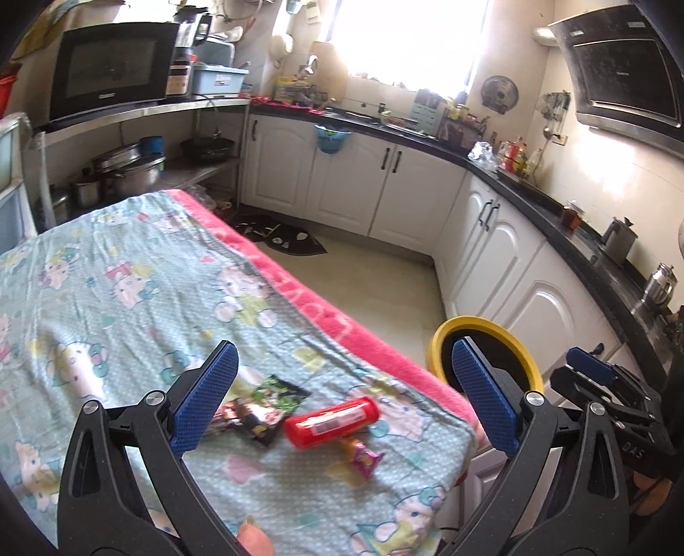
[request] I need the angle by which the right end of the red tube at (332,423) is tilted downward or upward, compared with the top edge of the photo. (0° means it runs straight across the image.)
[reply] 20° up.
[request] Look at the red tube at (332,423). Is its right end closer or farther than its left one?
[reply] Farther.
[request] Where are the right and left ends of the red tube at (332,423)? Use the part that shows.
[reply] (376,405) and (287,438)
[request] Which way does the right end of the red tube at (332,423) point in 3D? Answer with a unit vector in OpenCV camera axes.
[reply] (0.79, 0.00, 0.61)
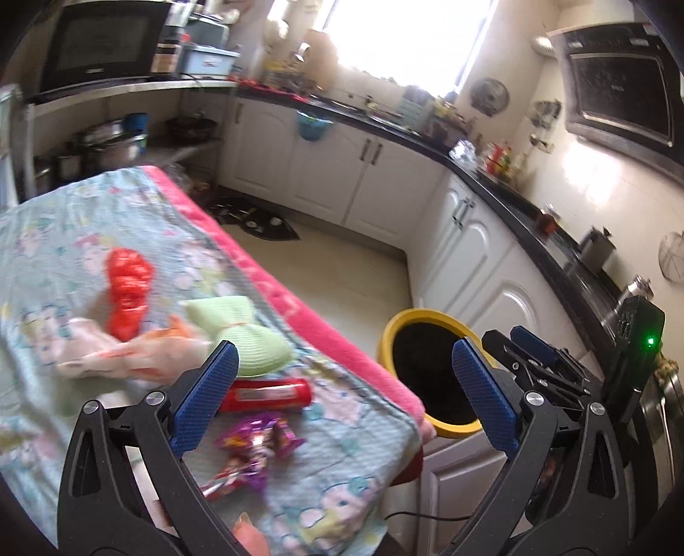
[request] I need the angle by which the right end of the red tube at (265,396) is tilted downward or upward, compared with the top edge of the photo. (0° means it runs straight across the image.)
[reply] 4° up.
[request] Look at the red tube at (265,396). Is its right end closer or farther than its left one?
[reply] Farther.
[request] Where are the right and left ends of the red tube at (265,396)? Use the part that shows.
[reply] (313,391) and (217,398)
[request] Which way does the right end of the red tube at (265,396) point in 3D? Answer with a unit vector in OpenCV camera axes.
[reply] (0.77, 0.13, 0.62)
